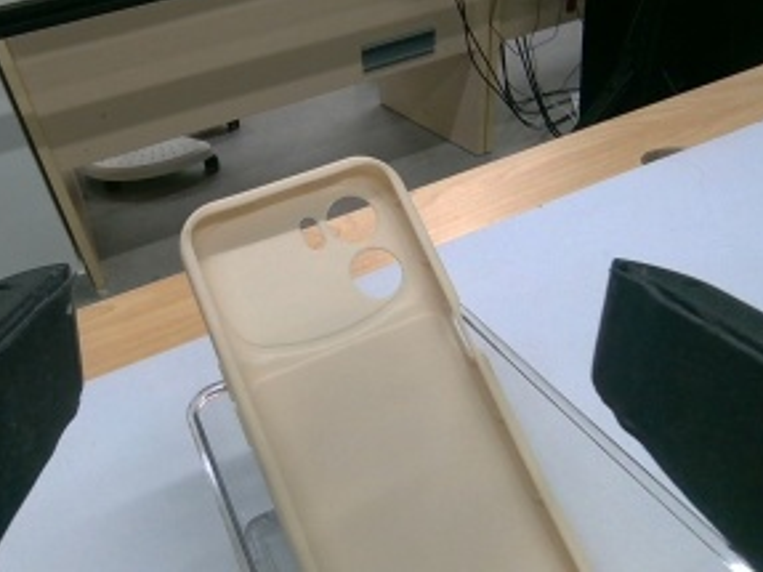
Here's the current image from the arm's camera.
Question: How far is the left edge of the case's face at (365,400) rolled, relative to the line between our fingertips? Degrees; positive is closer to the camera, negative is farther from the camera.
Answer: 5

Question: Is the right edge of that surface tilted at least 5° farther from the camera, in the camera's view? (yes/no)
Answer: yes

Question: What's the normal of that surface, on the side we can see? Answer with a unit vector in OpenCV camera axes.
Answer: [0.25, -0.30, -0.92]

